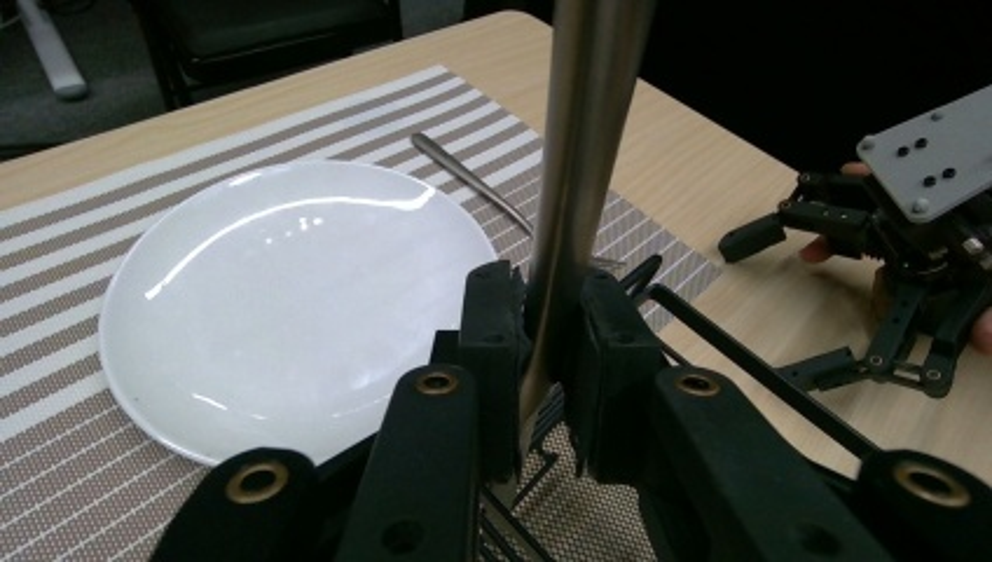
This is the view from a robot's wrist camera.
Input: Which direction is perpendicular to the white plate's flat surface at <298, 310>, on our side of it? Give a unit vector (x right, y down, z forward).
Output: (0.14, -0.61, -0.78)
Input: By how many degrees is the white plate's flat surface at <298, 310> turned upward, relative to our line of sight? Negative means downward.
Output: 35
